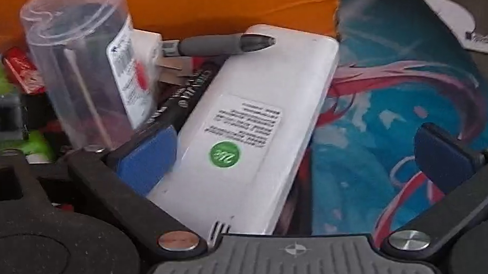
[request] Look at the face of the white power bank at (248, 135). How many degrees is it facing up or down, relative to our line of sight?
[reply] Up by 35°.
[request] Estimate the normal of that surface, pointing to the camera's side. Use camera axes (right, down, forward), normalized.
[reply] x=-0.06, y=-0.57, z=-0.82
